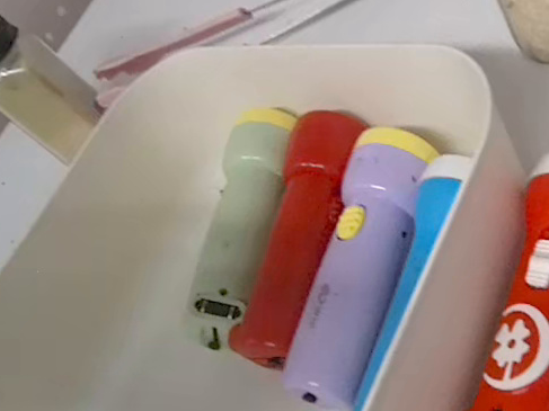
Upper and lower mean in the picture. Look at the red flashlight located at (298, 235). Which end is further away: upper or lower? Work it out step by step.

Ends: upper (334, 108); lower (261, 364)
Axis, lower to upper (right, down, forward): (0.28, -0.87, 0.40)
Result: upper

